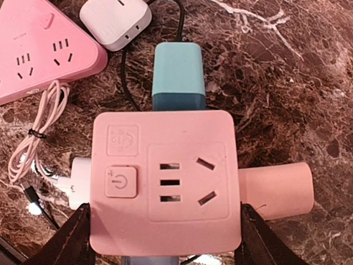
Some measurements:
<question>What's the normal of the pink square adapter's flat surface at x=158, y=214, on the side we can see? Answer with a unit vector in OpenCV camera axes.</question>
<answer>(0.05, -0.26, -0.96)</answer>
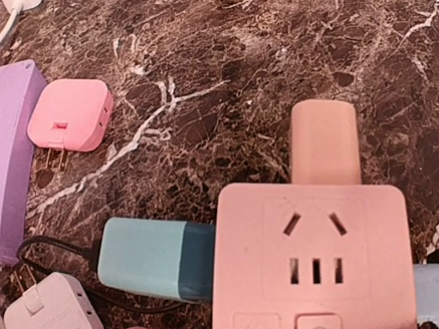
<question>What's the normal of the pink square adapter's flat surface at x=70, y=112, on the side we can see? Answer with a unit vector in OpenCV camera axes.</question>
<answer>(-0.09, -0.38, -0.92)</answer>
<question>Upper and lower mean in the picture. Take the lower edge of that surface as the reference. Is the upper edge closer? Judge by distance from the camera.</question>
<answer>no</answer>
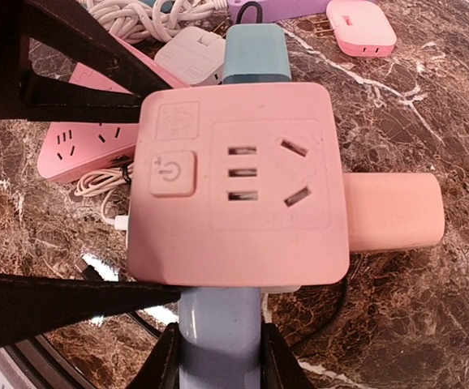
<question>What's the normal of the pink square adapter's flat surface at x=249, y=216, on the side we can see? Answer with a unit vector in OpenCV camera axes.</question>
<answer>(-0.08, -0.25, -0.97)</answer>
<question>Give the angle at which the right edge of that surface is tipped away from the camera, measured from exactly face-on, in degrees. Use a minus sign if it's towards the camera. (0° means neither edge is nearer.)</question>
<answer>-1</answer>
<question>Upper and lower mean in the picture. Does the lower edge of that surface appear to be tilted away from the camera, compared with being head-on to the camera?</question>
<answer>no</answer>
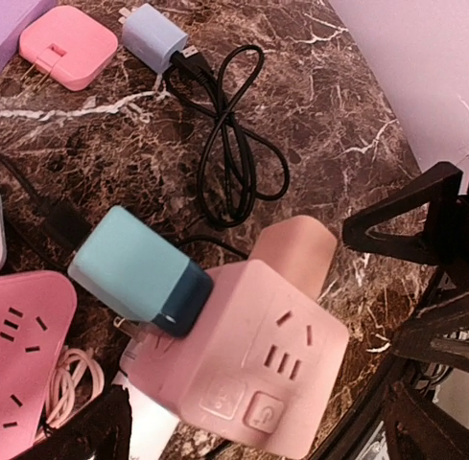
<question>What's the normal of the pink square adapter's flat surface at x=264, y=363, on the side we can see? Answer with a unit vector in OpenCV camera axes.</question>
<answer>(0.52, -0.21, -0.83)</answer>
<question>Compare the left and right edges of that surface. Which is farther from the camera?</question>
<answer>right</answer>
